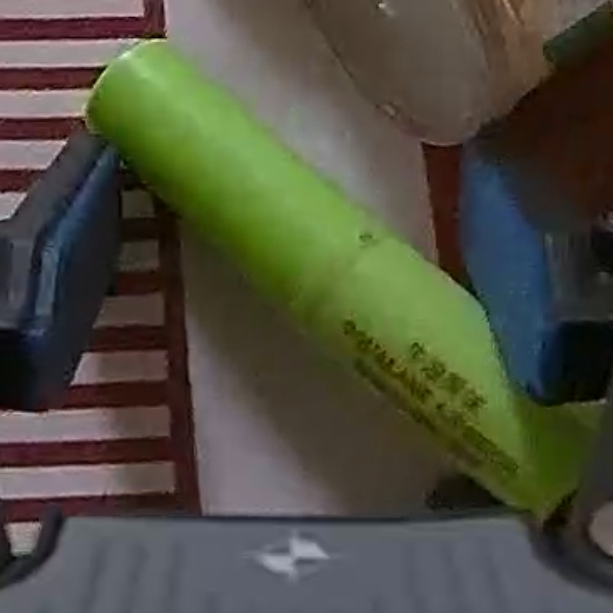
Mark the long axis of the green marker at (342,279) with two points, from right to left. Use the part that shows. (574,488) and (116,60)
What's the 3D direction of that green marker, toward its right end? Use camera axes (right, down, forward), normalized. (0.68, 0.67, -0.31)
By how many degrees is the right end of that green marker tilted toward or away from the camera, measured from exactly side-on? Toward by 19 deg.
